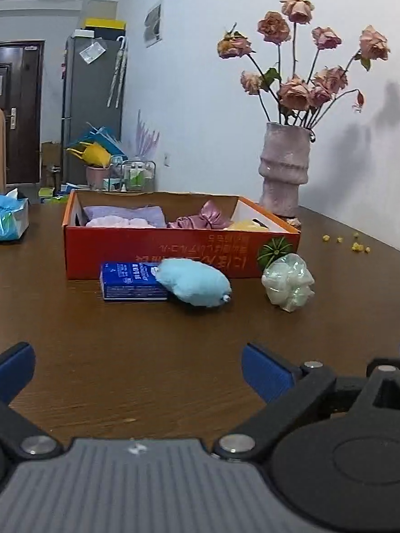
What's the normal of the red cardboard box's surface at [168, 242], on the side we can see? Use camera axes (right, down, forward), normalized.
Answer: (0.29, 0.43, -0.85)
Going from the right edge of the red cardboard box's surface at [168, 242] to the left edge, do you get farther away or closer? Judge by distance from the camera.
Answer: closer
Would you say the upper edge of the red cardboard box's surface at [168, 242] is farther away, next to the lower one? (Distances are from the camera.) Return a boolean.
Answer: false
